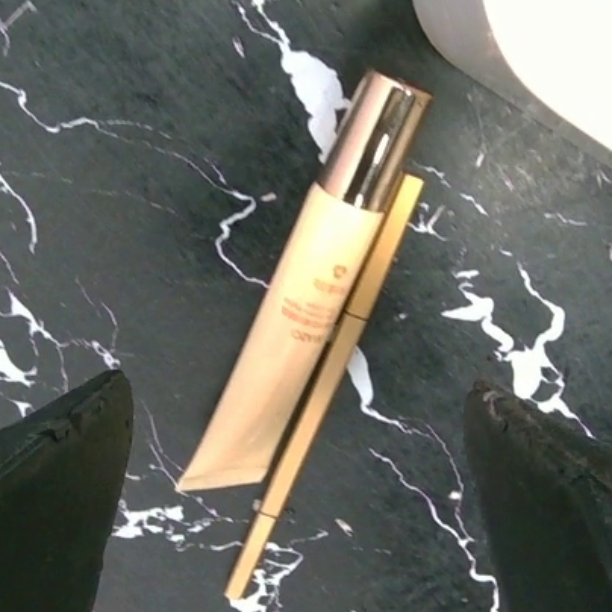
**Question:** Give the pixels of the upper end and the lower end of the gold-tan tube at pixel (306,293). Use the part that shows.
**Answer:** (402,82) and (210,503)

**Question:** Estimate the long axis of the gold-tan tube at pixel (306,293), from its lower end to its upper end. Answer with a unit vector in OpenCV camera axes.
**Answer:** x=0.38, y=-0.82, z=-0.42

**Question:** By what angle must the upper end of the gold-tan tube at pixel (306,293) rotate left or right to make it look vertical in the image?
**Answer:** Turn it left by 24 degrees.

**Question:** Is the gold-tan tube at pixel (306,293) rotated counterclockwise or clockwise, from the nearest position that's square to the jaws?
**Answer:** Clockwise.

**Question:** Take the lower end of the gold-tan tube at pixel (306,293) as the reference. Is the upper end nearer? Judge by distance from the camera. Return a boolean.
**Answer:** True

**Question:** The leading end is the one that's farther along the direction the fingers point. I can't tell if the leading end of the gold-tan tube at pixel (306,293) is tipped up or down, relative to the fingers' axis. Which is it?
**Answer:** Up.

